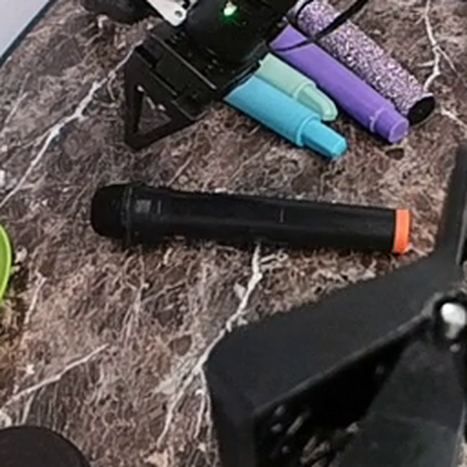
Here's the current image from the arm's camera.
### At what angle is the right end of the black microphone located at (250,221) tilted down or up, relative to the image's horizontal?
5 degrees down.

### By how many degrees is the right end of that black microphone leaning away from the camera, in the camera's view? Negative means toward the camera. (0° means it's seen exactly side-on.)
-7

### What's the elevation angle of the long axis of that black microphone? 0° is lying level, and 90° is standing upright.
4 degrees.

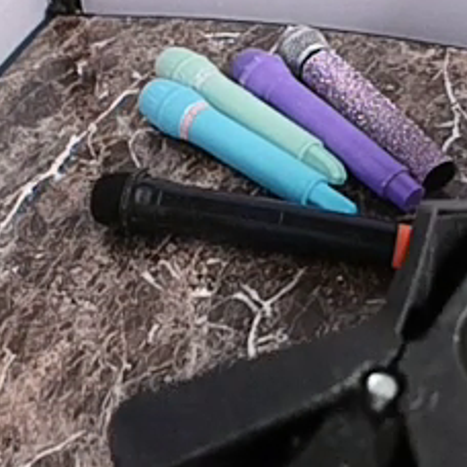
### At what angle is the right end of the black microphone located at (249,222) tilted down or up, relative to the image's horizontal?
9 degrees down.

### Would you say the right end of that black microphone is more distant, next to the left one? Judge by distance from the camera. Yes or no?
No.

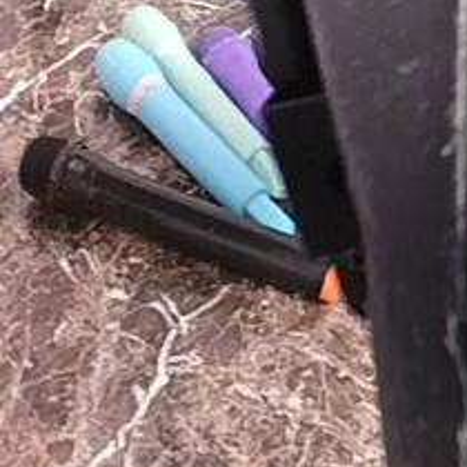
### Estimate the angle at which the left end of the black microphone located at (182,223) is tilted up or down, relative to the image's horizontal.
22 degrees up.

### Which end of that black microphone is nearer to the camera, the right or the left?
Right.

